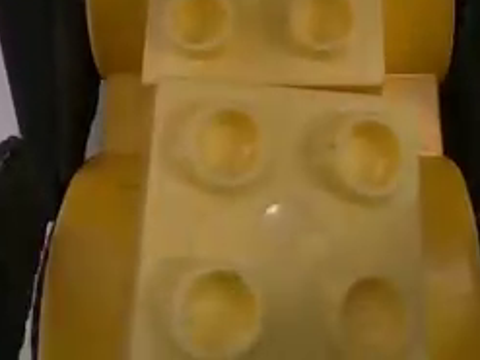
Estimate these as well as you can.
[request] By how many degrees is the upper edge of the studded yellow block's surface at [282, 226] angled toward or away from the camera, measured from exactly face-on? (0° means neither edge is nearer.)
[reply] Away by 8°
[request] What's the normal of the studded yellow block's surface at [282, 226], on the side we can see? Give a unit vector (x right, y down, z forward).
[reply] x=-0.01, y=-0.19, z=-0.98
